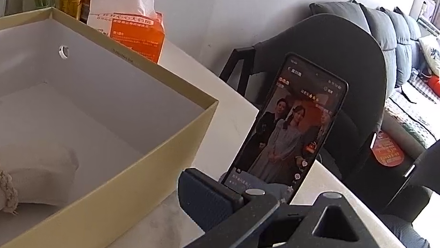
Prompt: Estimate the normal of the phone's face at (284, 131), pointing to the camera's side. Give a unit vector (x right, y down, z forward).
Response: (-0.13, 0.04, -0.99)

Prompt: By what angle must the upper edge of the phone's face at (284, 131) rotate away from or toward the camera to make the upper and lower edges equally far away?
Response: turn it 4° away from the camera

